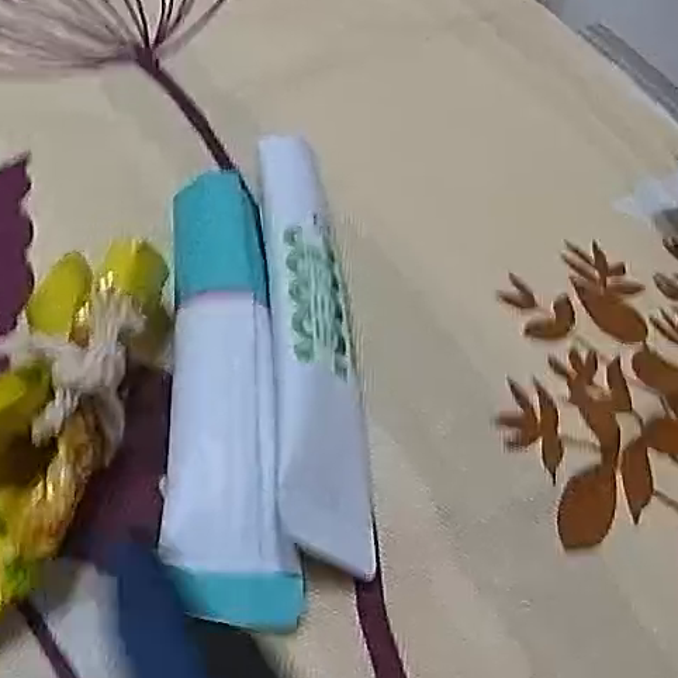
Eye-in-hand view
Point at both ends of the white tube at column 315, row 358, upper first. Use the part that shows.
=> column 284, row 134 and column 327, row 583
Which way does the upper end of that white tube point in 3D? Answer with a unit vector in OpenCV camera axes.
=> (-0.10, -0.80, 0.59)
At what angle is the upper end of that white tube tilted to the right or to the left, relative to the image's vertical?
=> 5 degrees to the left
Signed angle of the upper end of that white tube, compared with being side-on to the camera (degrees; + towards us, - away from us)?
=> -37
